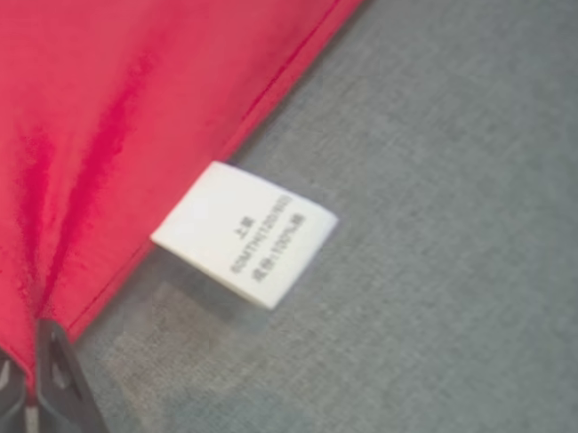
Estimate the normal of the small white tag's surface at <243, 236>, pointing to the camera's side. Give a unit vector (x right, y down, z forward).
(0.06, -0.45, -0.89)
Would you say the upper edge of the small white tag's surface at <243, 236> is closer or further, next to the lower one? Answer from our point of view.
further
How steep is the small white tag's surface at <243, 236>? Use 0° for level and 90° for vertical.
12 degrees
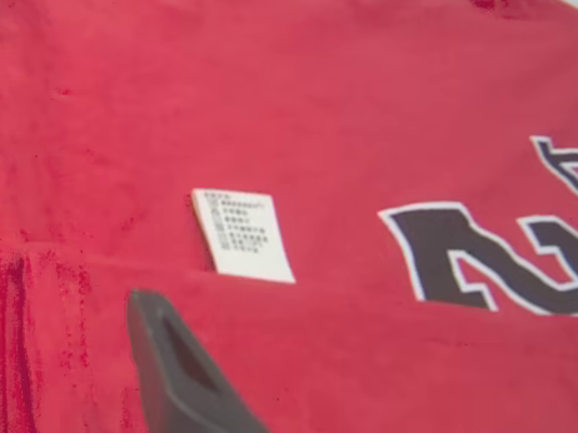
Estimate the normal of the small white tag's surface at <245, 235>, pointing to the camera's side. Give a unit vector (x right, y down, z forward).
(0.48, -0.56, -0.67)
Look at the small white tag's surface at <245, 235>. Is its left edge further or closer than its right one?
closer
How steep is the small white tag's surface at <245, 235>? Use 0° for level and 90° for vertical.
3 degrees
